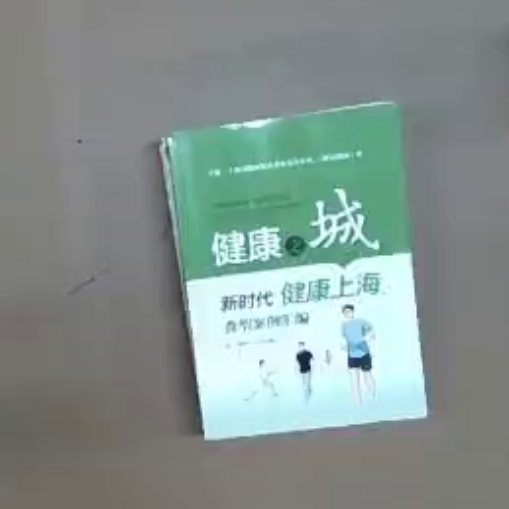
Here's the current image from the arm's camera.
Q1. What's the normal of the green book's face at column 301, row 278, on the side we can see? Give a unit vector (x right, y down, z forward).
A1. x=0.14, y=0.08, z=-0.99

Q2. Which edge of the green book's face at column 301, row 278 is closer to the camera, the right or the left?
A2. left

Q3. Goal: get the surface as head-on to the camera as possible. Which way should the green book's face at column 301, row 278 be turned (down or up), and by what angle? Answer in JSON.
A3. {"turn": "up", "degrees": 7}

